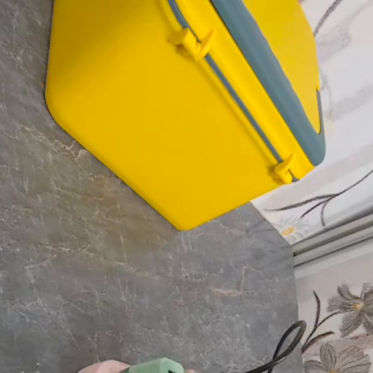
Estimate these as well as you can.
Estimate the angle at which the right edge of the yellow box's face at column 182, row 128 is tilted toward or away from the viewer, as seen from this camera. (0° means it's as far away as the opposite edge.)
toward the viewer by 1°

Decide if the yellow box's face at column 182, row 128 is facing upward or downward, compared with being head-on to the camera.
downward

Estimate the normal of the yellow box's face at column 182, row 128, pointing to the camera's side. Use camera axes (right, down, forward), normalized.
[-0.01, 0.79, -0.62]

